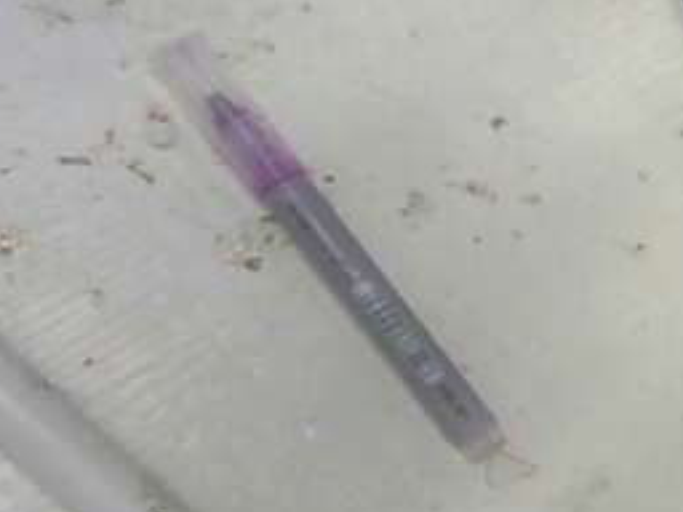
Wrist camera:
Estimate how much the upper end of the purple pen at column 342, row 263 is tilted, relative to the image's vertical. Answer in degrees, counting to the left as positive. 38
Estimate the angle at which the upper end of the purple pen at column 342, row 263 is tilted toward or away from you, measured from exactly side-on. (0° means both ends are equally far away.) 7 degrees away
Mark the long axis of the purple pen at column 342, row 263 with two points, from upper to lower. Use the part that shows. column 170, row 44 and column 492, row 455
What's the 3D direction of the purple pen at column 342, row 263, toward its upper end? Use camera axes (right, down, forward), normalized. x=-0.55, y=-0.82, z=0.12
